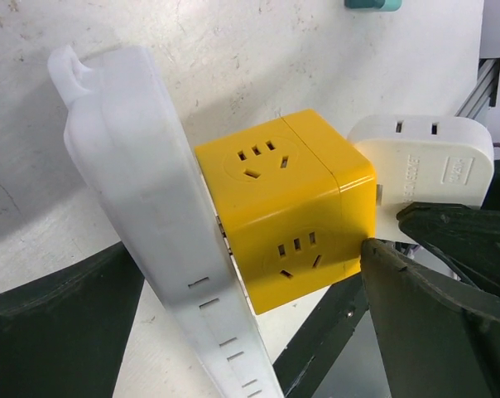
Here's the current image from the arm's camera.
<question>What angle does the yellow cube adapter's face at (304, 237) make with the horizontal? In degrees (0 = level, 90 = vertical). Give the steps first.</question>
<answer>Normal (right, down, forward): x=0.27, y=0.55, z=-0.79
Up: x=0.68, y=0.29, z=-0.67
Result: 29 deg.</answer>
